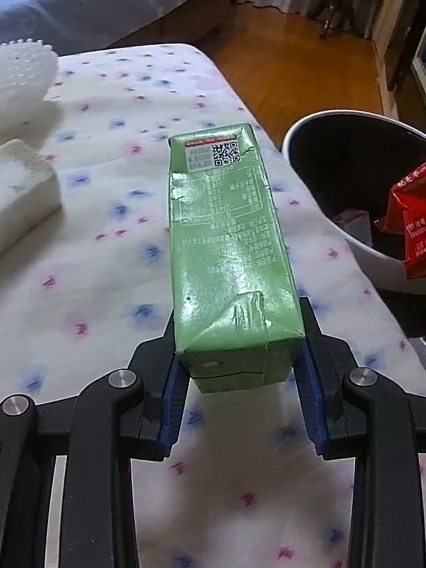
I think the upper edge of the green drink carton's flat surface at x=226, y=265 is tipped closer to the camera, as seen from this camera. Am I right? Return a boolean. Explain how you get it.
Normal (right, down, forward): (-0.12, -0.50, -0.86)
Result: false
